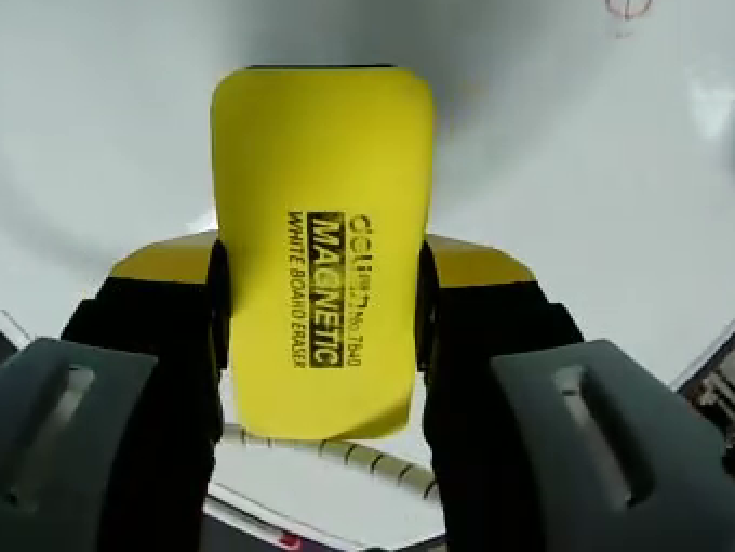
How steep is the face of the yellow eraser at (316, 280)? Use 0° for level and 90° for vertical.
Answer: 6°
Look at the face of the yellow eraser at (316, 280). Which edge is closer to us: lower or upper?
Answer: upper
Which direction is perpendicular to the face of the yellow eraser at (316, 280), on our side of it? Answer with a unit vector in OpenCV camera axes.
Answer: (0.09, 0.45, -0.89)
